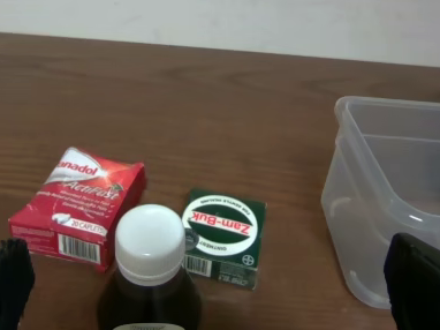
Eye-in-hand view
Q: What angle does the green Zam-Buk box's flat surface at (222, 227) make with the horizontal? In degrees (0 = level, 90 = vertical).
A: 3 deg
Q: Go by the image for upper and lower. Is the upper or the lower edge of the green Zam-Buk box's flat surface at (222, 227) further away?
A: the upper edge
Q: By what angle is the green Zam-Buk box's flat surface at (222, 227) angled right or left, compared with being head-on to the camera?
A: right by 9 deg
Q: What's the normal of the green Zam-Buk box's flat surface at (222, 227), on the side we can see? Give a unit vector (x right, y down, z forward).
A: x=0.12, y=-0.73, z=-0.68
